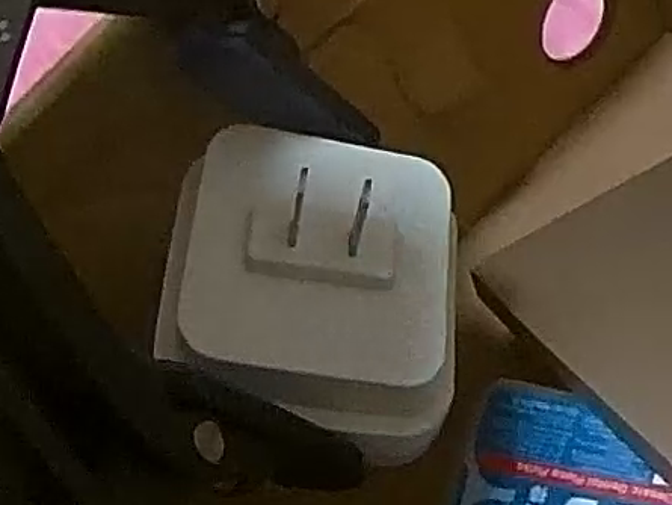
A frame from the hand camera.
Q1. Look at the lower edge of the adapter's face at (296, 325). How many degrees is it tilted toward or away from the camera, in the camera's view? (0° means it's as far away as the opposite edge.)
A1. 26 degrees toward the camera

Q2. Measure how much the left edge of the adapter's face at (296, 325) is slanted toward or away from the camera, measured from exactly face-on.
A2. 8 degrees toward the camera

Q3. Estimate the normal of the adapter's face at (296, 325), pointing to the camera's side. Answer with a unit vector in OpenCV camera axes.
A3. x=0.16, y=-0.49, z=-0.85

